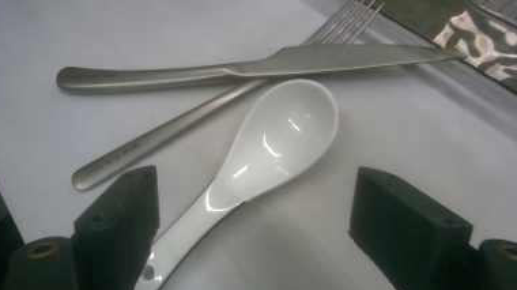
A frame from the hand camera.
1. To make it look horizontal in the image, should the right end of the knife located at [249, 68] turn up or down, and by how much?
Turn it down by 6 degrees
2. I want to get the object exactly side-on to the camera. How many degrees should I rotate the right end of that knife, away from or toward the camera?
Turn it toward the camera by 1 degree
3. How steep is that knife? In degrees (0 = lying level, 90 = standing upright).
3 degrees
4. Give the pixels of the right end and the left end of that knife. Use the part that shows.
[466, 45] and [59, 89]
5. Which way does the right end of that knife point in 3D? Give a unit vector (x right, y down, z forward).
(1.00, -0.08, 0.02)
